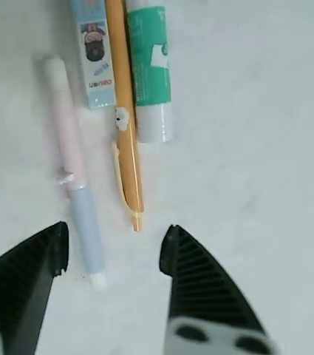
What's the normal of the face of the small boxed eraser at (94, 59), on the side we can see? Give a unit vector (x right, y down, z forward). x=0.29, y=0.22, z=-0.93
